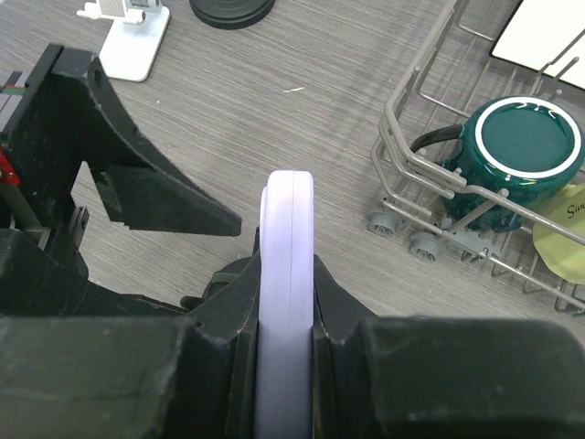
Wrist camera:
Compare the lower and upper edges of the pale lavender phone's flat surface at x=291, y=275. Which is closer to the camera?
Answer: Lower.
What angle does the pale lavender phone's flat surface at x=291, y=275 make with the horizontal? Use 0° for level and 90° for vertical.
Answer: 11 deg.
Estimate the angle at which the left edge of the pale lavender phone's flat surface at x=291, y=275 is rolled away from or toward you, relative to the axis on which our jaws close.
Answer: Toward by 5 deg.
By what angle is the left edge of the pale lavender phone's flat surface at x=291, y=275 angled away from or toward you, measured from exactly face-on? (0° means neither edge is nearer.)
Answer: Toward by 5 deg.
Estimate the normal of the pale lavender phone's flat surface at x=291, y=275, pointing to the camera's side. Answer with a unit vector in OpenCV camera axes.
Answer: x=0.08, y=-0.42, z=-0.90
